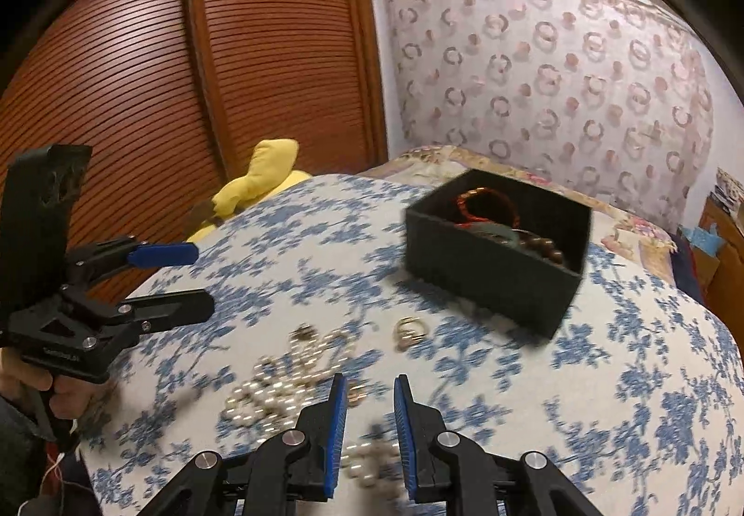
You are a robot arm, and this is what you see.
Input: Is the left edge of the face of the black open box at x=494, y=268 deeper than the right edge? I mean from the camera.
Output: yes
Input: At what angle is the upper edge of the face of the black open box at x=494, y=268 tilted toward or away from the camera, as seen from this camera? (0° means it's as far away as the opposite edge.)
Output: 33 degrees toward
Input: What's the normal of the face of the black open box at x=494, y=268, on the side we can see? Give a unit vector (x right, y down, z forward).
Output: x=-0.64, y=0.51, z=-0.58
